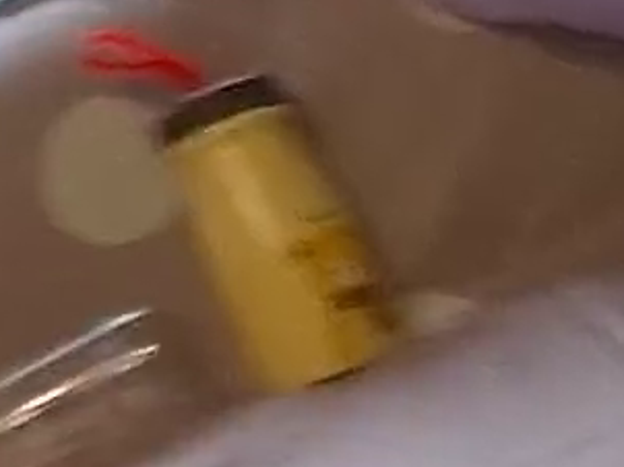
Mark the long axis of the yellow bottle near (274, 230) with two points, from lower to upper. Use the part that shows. (330, 378) and (216, 83)
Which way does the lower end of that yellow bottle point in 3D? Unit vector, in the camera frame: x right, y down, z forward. [0.34, 0.92, -0.19]
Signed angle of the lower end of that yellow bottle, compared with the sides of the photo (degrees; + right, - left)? 21
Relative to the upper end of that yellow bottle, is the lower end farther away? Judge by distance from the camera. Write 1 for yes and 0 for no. 0
